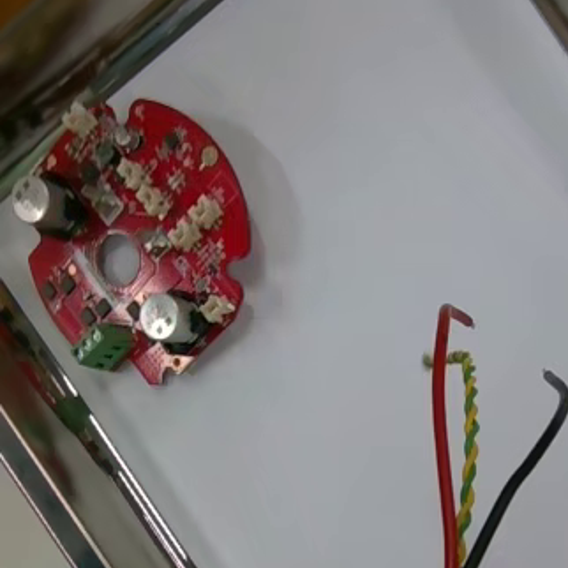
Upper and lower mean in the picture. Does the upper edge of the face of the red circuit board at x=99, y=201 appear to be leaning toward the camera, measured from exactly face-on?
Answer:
No.
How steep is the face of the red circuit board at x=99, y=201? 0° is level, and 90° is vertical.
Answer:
9°.
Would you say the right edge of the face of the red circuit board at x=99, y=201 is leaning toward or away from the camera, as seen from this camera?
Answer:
Toward the camera.
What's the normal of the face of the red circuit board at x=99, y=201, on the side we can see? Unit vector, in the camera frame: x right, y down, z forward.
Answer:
(-0.40, -0.14, -0.90)
